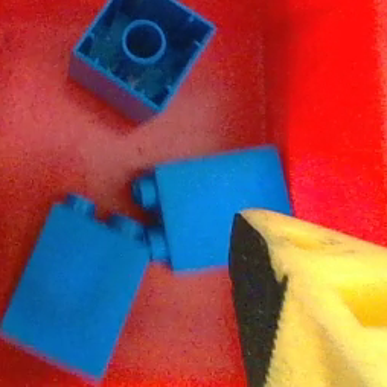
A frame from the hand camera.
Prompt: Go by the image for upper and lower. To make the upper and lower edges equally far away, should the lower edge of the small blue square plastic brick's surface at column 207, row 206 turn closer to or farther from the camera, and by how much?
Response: turn it closer to the camera by 1 degree

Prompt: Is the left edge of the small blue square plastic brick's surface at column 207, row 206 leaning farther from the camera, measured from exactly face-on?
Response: no

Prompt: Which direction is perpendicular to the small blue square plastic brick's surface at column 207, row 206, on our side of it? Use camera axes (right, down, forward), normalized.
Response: x=0.25, y=0.00, z=-0.97

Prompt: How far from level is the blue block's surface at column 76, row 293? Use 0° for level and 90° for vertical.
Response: 2 degrees

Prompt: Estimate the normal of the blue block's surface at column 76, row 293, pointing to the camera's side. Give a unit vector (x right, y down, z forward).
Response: x=0.24, y=0.03, z=-0.97

